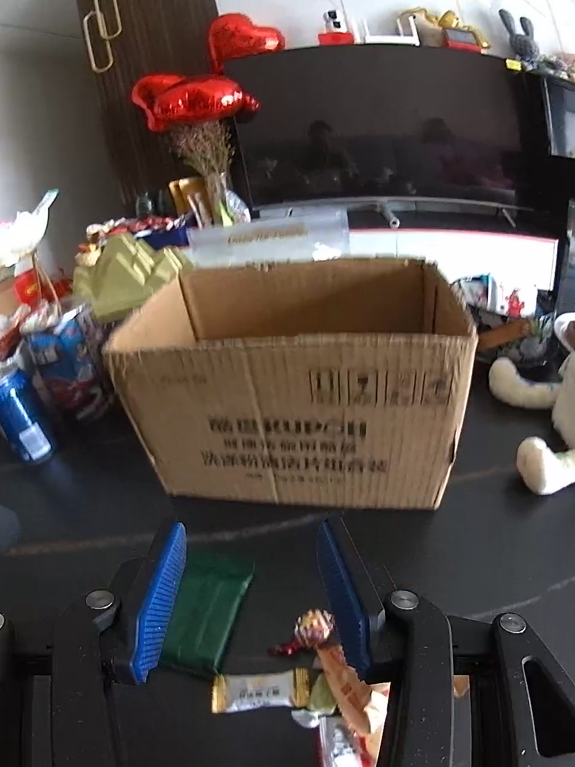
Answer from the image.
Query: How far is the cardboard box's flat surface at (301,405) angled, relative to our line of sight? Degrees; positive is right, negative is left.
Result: -10
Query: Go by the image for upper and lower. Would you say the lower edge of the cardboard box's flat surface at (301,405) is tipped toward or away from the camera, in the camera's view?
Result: away
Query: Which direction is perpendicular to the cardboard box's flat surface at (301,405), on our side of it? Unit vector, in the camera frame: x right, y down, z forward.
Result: x=-0.16, y=0.60, z=-0.79
